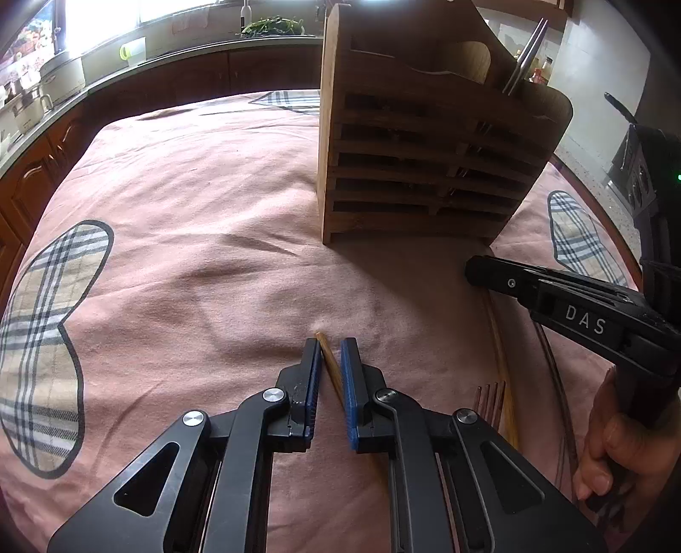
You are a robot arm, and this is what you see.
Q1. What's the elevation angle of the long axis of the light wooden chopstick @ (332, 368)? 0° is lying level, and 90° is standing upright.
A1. 0°.

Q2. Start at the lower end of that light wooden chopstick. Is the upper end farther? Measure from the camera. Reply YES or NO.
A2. YES

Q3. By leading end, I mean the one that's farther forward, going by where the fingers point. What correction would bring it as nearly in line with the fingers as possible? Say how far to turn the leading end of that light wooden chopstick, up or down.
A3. Turn it 43° down.

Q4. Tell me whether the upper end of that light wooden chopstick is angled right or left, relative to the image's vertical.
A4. Left.

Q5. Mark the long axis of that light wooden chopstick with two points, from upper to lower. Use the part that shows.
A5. (320, 330) and (344, 405)

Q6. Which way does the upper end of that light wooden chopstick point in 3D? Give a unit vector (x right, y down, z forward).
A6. x=-0.31, y=-0.81, z=0.50

